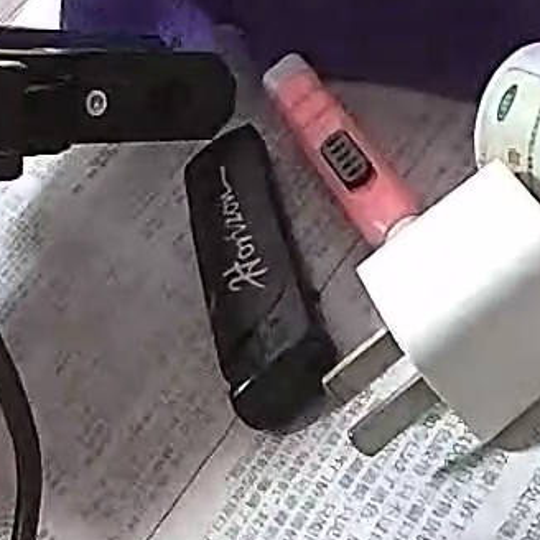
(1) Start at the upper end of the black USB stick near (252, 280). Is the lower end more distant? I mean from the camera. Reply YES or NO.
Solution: NO
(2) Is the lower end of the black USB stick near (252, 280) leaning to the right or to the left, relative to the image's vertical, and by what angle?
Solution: Right by 14°
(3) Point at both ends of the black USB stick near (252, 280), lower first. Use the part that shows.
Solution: (295, 428) and (219, 130)
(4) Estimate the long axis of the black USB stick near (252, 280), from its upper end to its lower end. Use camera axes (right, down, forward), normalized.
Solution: (0.18, 0.57, -0.80)
